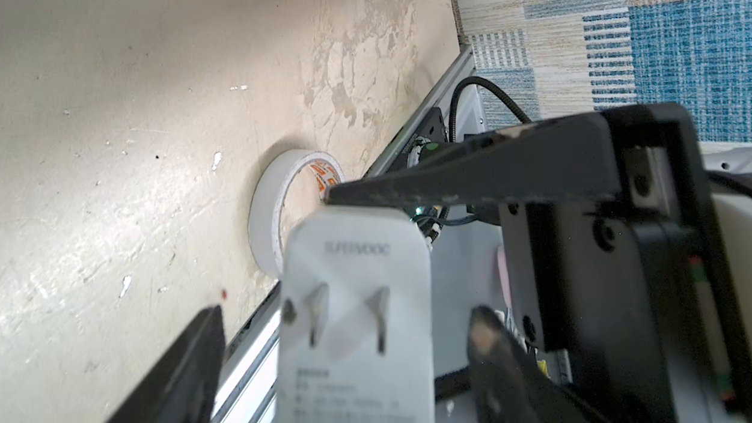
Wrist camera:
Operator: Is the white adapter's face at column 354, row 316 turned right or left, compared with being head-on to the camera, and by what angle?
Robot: 4° left
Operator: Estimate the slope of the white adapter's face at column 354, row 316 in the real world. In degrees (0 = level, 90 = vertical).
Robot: 61°
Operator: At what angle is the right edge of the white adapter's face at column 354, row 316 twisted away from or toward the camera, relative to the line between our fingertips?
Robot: 5° toward
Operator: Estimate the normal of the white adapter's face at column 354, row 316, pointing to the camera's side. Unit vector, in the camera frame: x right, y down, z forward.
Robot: x=-0.02, y=0.03, z=-1.00
